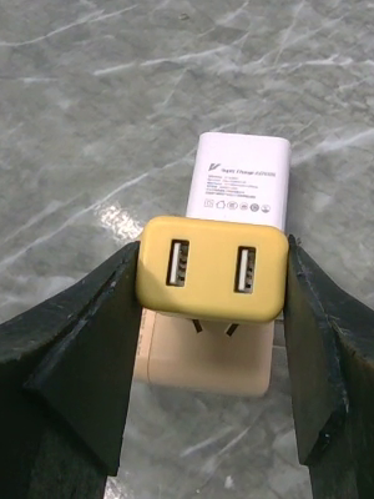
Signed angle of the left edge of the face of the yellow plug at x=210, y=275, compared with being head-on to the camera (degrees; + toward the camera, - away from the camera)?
-3
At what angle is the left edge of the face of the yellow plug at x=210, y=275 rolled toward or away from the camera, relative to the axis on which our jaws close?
0°.
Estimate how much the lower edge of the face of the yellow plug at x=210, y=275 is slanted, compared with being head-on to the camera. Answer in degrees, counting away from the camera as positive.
-9
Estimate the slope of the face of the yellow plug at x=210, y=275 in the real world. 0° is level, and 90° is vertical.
6°.
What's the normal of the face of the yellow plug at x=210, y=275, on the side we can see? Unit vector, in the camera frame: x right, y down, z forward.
[-0.10, -0.21, -0.97]
